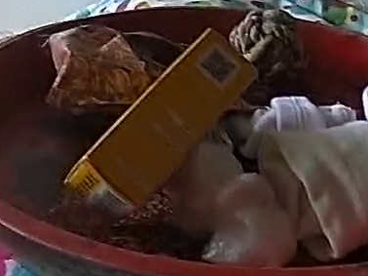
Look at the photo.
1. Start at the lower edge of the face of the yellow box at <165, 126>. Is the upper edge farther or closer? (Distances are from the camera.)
Farther
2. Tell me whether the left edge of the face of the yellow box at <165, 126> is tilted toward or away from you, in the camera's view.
Toward
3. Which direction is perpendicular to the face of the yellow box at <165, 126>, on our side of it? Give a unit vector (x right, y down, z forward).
[0.42, -0.16, -0.89]
